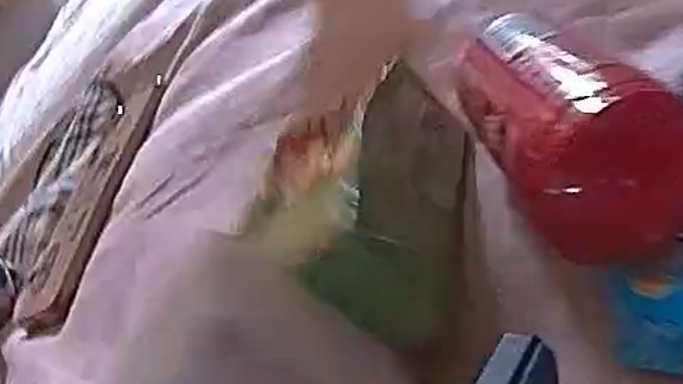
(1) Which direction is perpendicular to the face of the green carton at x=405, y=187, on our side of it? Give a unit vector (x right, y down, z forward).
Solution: x=0.74, y=-0.41, z=-0.54
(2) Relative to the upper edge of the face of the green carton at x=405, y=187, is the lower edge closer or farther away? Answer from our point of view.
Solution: Closer
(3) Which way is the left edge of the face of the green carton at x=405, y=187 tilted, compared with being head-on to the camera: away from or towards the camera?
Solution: Towards
